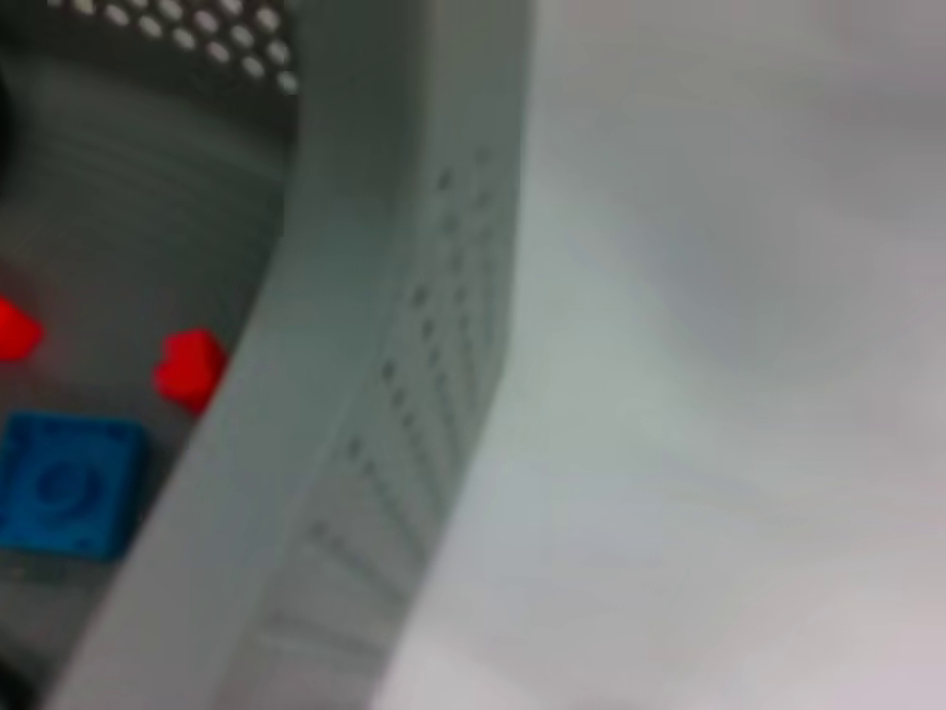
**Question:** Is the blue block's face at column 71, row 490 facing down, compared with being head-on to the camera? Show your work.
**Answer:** Normal (right, down, forward): x=-0.02, y=-0.37, z=-0.93
Result: No

